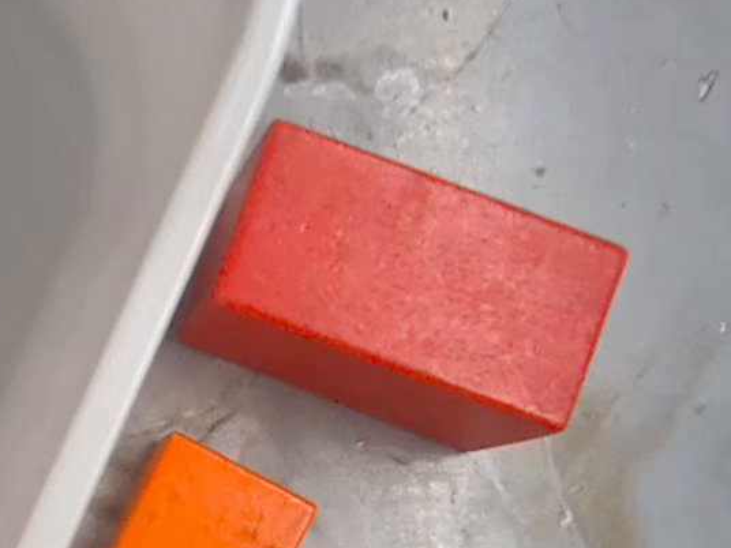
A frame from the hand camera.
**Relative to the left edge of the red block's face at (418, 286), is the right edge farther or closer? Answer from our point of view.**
farther

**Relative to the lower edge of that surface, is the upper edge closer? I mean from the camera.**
no

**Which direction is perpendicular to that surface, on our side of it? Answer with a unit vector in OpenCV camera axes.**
(0.36, -0.24, -0.90)

